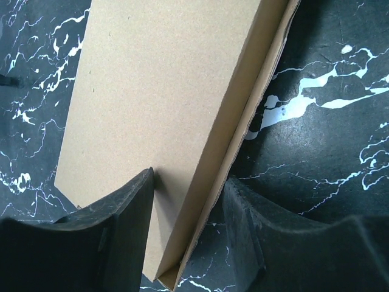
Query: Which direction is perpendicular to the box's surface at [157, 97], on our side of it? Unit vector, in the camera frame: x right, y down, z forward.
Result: (-0.53, 0.06, -0.85)
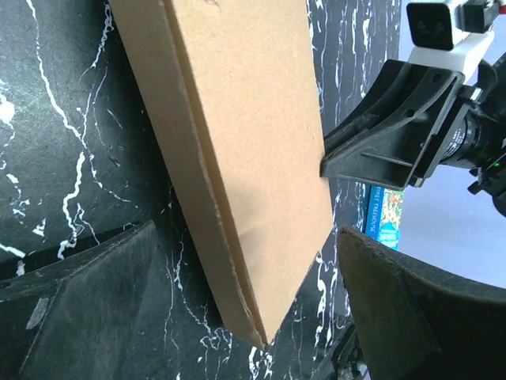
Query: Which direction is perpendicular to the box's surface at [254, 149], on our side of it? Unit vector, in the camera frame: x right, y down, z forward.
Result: (0.84, 0.06, -0.53)
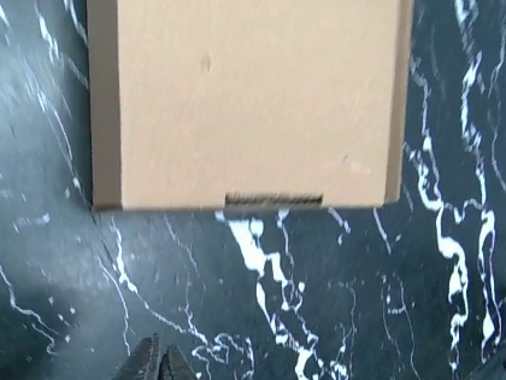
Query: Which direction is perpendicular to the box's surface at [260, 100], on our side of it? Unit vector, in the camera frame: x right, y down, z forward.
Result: (0.64, -0.01, -0.77)
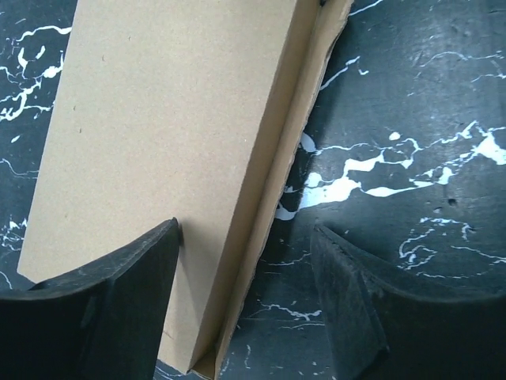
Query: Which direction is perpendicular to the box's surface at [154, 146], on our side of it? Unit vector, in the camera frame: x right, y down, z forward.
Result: (-0.34, -0.02, -0.94)
